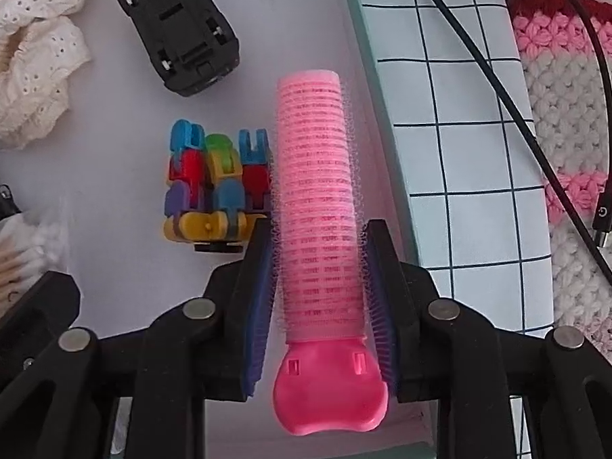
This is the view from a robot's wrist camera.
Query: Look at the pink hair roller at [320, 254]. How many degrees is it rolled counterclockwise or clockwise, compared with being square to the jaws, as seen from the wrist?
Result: CCW by 5 deg
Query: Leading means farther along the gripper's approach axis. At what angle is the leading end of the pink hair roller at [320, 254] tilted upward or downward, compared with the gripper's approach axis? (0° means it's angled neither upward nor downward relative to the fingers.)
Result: up by 53 deg
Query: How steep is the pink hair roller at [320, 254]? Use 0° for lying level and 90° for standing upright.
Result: 2 deg
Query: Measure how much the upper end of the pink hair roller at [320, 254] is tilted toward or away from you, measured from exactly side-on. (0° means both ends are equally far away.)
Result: away by 4 deg
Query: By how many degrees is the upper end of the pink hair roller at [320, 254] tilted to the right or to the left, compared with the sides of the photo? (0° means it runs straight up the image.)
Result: left by 4 deg
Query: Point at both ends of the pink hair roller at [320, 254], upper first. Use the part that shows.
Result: [306, 71] and [334, 433]
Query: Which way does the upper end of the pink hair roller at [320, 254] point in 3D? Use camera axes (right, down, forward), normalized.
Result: x=-0.07, y=-0.99, z=0.12
